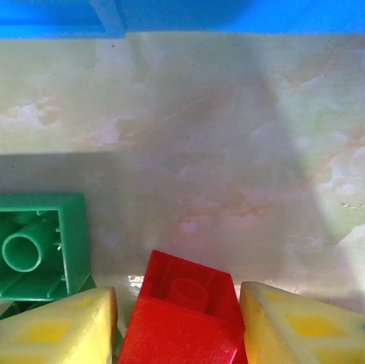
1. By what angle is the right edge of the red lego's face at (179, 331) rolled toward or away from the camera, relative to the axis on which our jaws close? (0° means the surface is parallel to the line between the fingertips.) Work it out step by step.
Normal (right, down, forward): (0.01, 0.01, -1.00)
Line between the fingertips: (1.00, -0.03, 0.02)
Result: 1° toward the camera
